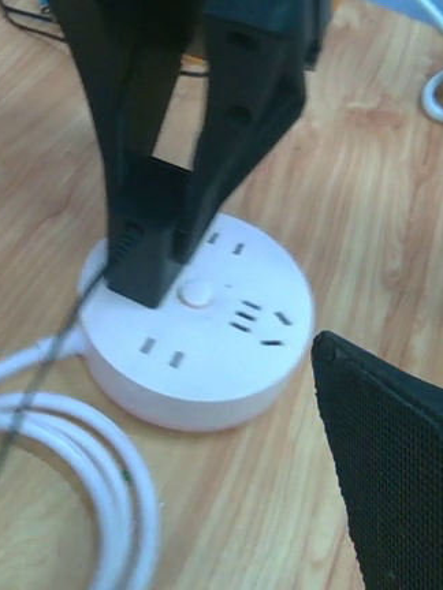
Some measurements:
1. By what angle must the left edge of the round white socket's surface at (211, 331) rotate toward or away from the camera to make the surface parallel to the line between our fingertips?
turn it away from the camera by 3°
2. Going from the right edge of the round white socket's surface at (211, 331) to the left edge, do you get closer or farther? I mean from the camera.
closer
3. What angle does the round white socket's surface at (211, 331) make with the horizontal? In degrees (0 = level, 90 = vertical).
5°
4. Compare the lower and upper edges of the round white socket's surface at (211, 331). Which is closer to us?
lower
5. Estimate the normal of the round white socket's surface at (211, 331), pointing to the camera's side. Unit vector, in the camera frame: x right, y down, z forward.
[0.18, -0.56, -0.81]
